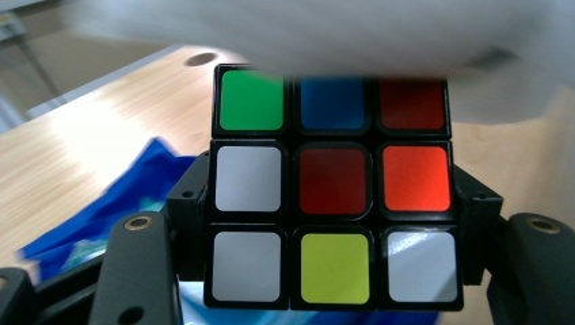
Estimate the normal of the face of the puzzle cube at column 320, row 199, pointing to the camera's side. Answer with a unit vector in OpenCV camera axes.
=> (-0.06, -0.08, -1.00)
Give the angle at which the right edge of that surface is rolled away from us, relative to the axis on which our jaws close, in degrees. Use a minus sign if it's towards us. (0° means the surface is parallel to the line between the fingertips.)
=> -3
